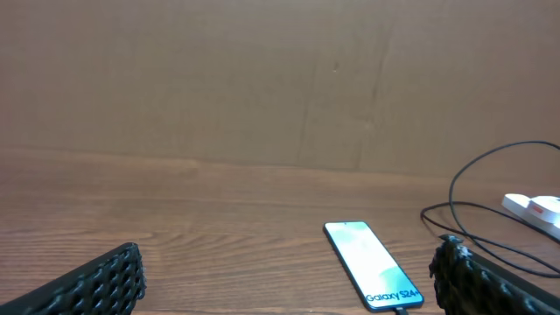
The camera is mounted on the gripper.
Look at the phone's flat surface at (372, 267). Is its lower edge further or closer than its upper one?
closer
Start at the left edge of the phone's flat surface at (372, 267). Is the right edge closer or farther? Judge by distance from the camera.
farther
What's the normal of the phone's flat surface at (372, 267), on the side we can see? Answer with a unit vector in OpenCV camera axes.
(0.11, -0.91, -0.39)
